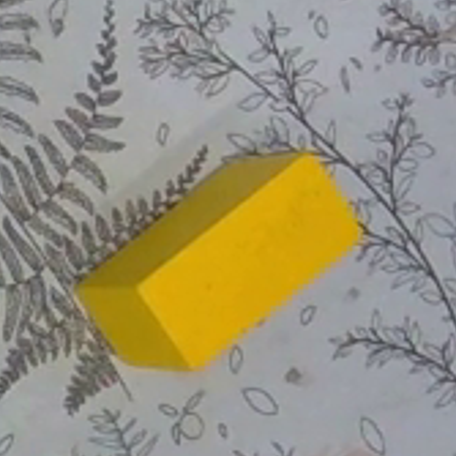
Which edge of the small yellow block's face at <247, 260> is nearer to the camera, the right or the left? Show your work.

Normal (right, down, forward): x=0.60, y=-0.04, z=-0.80
Result: the left edge

